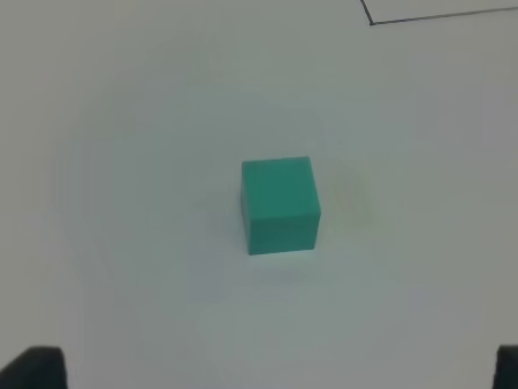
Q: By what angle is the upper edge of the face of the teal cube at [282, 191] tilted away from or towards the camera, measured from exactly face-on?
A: away by 36 deg
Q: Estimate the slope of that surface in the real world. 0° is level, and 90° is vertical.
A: 3 deg
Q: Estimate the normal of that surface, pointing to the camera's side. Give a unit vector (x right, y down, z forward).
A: (0.03, -0.58, -0.82)
